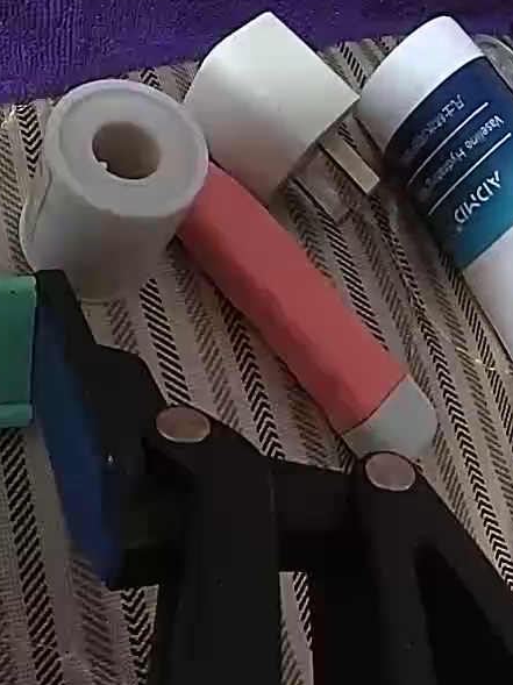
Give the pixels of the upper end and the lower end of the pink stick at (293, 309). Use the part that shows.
(190, 190) and (389, 429)
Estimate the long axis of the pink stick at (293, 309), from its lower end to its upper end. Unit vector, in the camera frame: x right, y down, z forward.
x=-0.64, y=-0.76, z=0.01
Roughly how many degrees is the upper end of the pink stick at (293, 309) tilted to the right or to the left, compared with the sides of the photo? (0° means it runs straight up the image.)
40° to the left.
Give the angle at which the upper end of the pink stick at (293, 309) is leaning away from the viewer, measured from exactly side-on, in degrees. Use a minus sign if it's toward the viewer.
0
